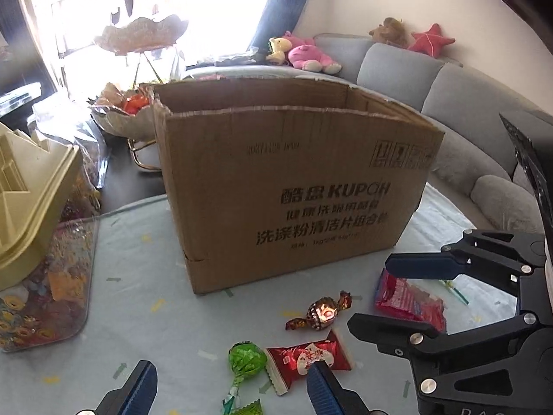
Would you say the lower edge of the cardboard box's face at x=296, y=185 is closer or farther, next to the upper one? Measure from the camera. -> farther
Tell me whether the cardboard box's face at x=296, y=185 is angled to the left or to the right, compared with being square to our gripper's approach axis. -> to the right
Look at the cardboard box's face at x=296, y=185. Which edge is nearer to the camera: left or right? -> the left edge
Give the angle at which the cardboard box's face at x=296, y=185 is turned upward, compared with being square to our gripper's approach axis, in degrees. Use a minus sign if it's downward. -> -39
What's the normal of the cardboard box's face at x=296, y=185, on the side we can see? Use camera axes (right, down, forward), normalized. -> x=0.39, y=0.57, z=-0.72
